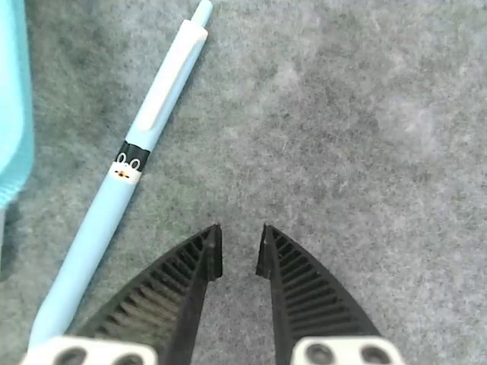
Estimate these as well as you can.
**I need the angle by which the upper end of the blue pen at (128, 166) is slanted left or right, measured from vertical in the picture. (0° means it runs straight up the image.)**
26 degrees right.

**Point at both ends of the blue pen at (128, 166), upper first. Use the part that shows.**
(208, 0) and (40, 349)

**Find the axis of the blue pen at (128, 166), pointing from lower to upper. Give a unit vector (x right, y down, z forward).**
x=0.40, y=-0.91, z=0.11

